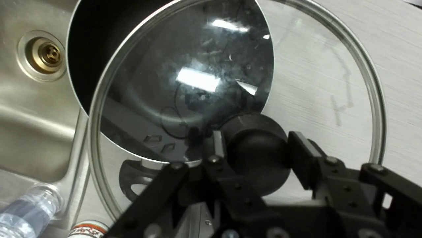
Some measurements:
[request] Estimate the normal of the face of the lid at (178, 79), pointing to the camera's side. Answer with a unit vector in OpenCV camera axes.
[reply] (0.05, 0.14, -0.99)
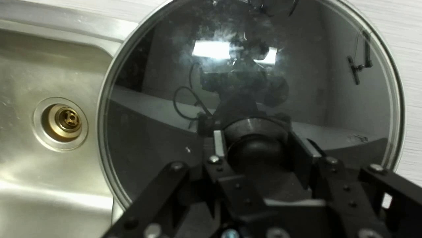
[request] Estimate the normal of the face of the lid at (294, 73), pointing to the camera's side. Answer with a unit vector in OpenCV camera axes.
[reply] (-0.02, 0.24, -0.97)
